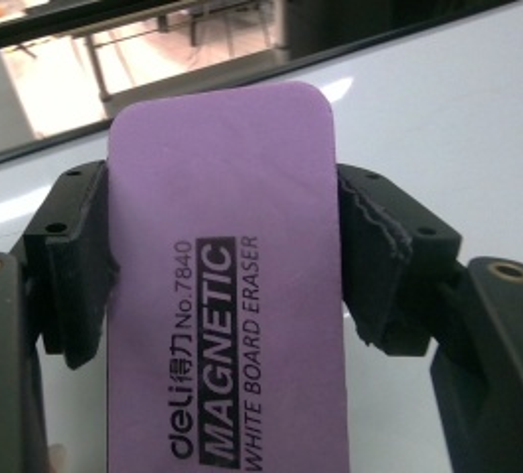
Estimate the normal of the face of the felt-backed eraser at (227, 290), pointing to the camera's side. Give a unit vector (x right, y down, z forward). [0.02, -0.06, -1.00]
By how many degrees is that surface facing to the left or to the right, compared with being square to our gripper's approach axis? 8° to the left
